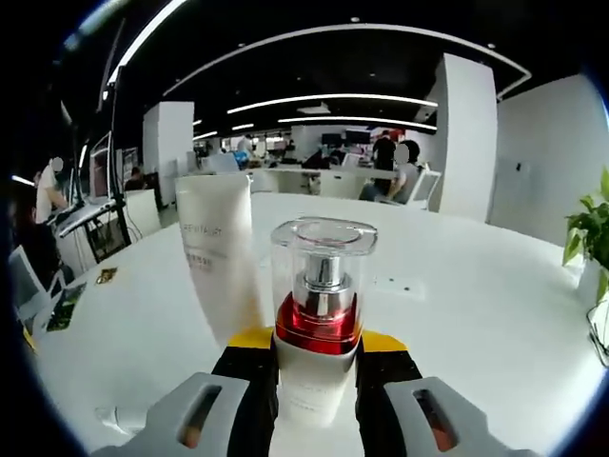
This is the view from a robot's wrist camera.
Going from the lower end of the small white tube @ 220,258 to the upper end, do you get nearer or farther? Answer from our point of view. nearer
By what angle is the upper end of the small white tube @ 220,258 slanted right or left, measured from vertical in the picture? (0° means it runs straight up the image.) left by 11 deg
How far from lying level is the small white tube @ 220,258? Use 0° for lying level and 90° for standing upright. 83 deg
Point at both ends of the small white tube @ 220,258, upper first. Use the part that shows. 209,173 and 242,340
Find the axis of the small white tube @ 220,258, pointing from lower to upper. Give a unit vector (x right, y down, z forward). [-0.04, -0.97, -0.25]
